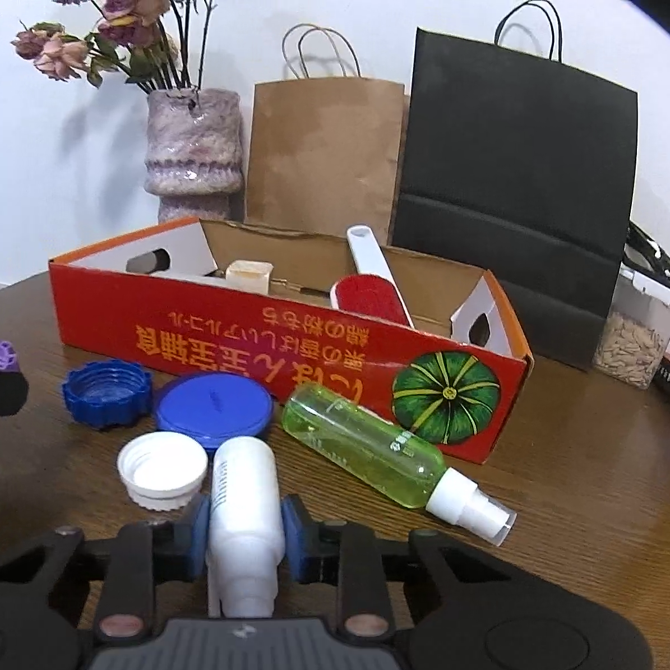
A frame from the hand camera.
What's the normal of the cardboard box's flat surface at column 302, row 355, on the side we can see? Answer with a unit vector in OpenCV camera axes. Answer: x=-0.25, y=0.40, z=-0.88
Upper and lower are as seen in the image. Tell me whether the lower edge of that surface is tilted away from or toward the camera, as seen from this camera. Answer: away
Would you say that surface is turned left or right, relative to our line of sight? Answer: left
